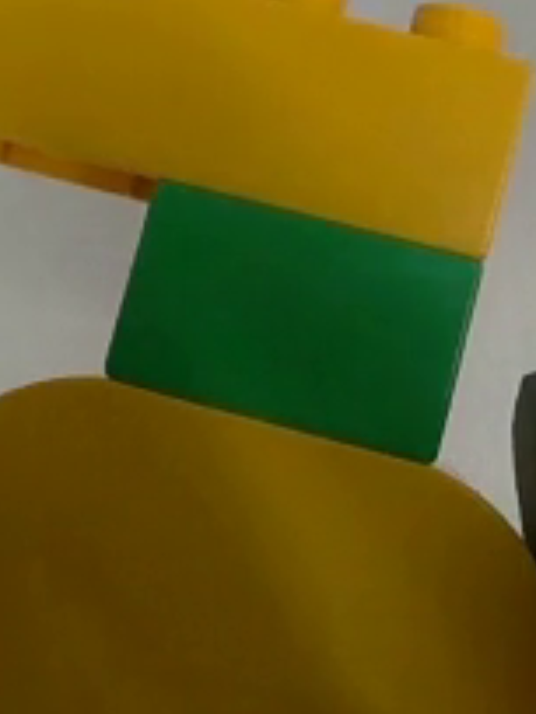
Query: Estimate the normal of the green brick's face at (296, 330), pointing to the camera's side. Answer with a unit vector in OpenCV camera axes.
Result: [-0.17, -0.08, -0.98]
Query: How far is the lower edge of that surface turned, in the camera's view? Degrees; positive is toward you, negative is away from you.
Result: 6
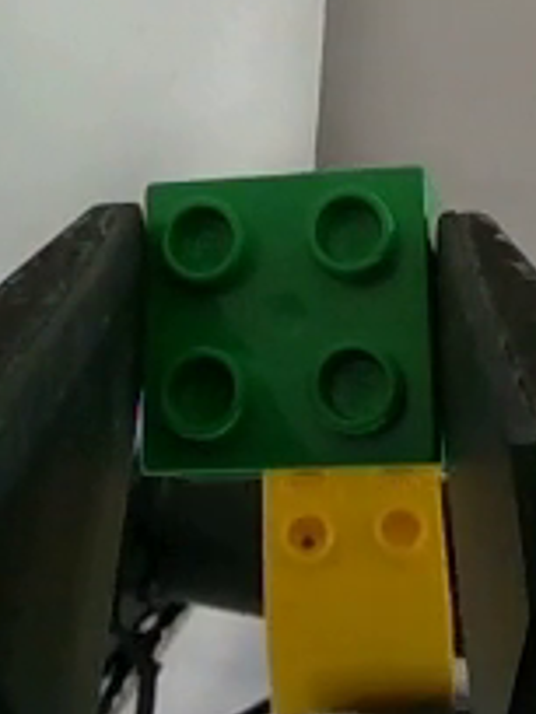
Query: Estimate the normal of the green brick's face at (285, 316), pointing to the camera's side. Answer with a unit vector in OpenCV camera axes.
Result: [-0.15, -0.12, -0.98]
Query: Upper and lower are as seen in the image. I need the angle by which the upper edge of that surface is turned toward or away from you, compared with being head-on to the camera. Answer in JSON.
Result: {"direction": "away", "degrees": 9}
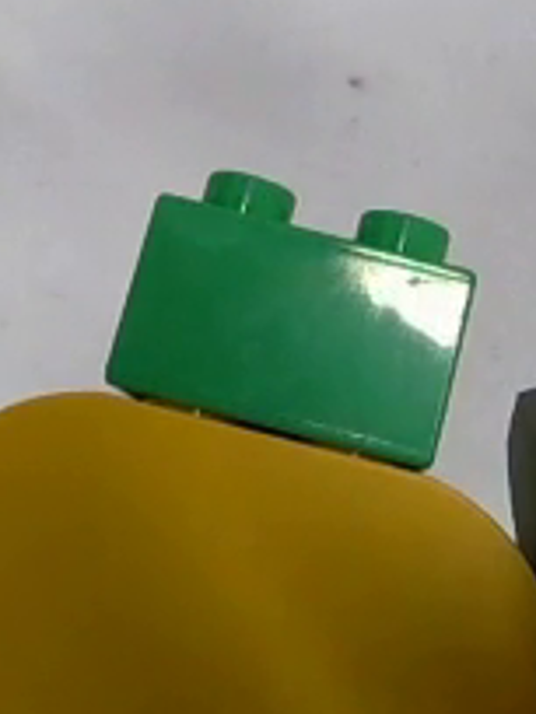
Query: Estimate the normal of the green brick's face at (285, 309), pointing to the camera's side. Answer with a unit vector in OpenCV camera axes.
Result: [-0.05, -0.10, -0.99]
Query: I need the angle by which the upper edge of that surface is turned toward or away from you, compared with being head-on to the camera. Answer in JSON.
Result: {"direction": "away", "degrees": 8}
